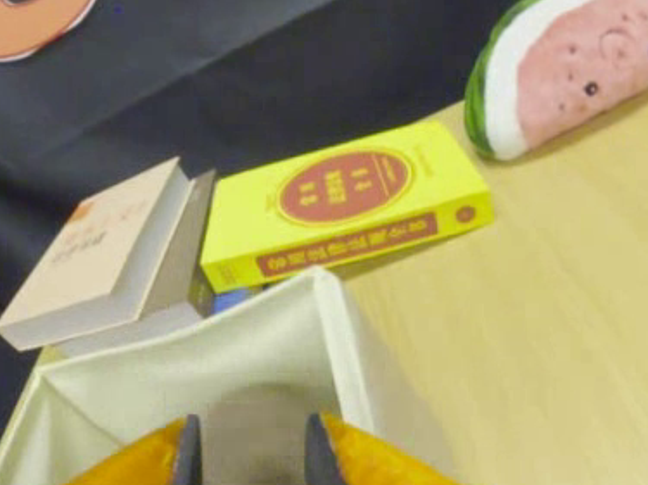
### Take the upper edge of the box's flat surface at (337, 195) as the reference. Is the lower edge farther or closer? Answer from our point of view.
Closer.

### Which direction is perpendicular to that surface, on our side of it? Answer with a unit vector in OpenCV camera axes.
[-0.26, -0.73, -0.63]

